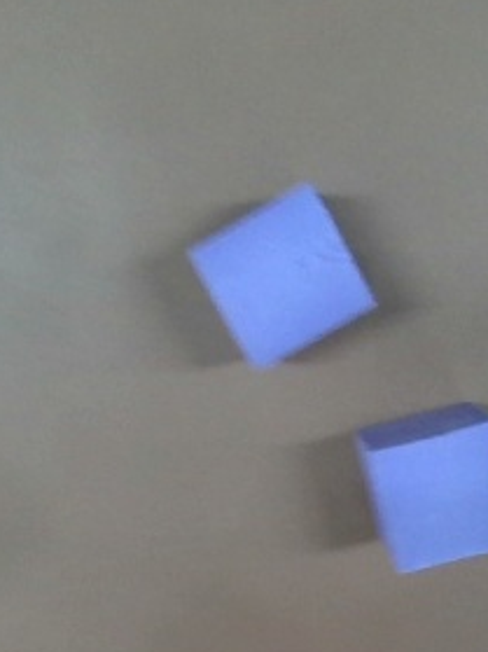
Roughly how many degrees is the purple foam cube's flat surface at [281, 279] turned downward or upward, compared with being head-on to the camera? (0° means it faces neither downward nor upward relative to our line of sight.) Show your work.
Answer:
Normal (right, down, forward): (-0.03, 0.06, -1.00)
Result: down by 1°
